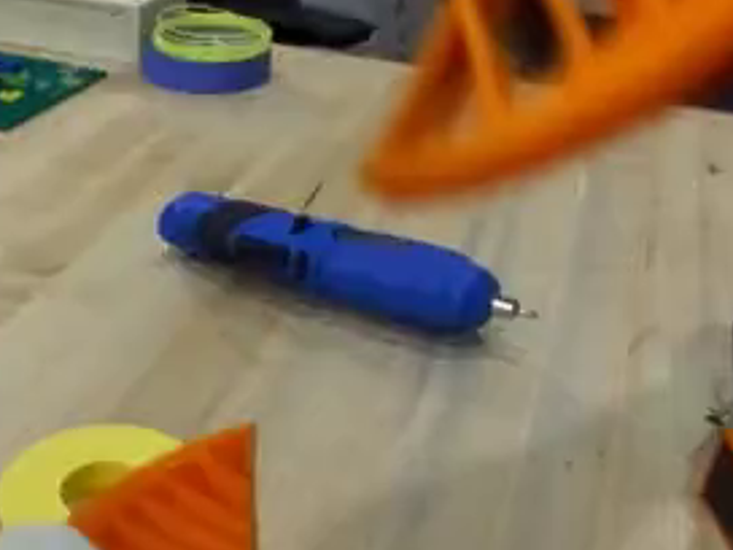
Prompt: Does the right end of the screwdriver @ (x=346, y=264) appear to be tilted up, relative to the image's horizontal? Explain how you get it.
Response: Ends: right (x=534, y=317); left (x=161, y=212)
Result: nope

